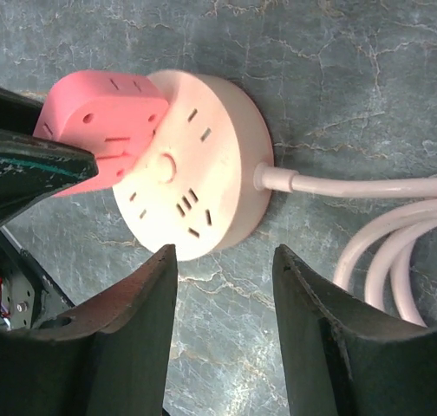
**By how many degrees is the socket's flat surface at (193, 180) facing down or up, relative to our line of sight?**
7° down.

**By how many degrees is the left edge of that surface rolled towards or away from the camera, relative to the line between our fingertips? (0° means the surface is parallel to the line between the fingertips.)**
36° away from the camera.

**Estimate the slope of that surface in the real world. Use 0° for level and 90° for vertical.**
2°.

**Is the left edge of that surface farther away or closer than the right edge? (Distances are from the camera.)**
Farther away.

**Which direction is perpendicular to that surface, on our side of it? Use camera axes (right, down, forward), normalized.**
x=-0.61, y=0.15, z=-0.78

